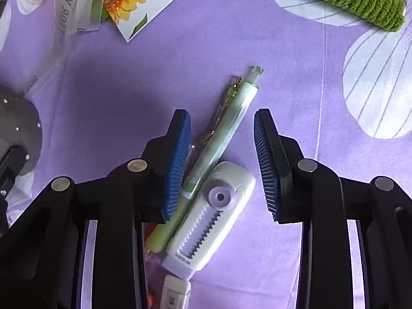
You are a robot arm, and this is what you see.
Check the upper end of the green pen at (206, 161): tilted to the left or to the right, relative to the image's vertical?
Right
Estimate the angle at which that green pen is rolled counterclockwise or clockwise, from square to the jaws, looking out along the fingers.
CW by 31 deg
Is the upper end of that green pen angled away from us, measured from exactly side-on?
No
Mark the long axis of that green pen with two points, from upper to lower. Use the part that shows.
(256, 65) and (154, 253)
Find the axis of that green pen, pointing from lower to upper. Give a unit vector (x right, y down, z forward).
[0.46, -0.88, -0.10]
